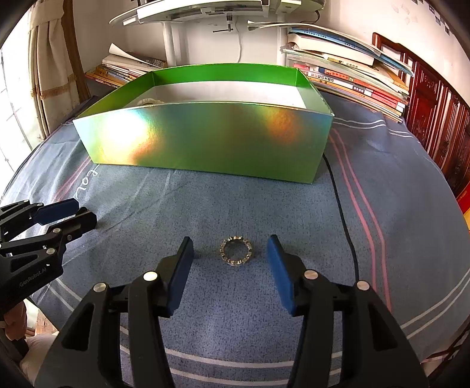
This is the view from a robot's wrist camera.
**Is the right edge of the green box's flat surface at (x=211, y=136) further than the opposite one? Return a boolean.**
False

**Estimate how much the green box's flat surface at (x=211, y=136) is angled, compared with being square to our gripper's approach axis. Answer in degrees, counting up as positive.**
-35

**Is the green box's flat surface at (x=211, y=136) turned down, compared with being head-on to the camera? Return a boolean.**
True

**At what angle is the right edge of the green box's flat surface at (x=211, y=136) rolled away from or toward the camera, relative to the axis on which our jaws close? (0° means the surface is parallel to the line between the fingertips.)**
Toward the camera by 11 degrees

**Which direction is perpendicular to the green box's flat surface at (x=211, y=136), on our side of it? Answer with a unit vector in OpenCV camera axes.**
(-0.18, 0.75, -0.63)

